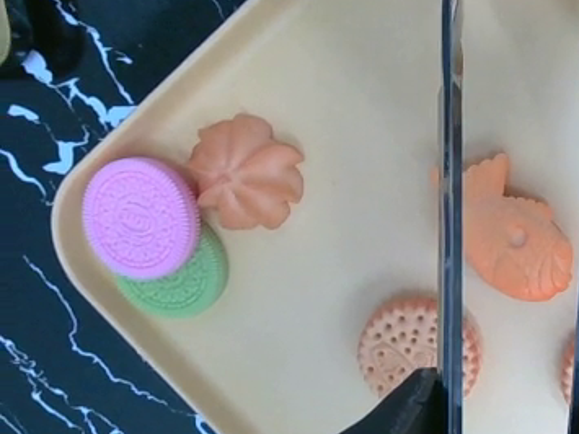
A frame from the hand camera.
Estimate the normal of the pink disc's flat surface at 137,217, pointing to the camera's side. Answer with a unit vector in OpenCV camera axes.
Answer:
(-0.46, 0.05, -0.89)
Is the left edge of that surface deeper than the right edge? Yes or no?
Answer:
yes
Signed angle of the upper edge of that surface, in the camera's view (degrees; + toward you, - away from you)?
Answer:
4
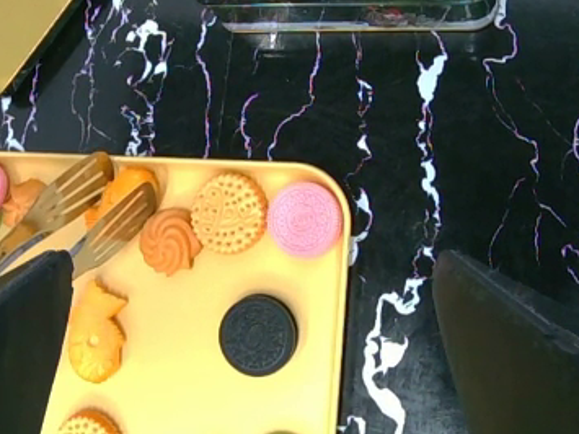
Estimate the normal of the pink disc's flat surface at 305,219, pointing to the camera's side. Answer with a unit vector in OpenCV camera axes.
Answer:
(-0.31, -0.05, -0.95)
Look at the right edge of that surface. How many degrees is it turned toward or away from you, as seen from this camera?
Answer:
16 deg toward me
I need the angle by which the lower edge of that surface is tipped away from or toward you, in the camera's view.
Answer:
3 deg toward me
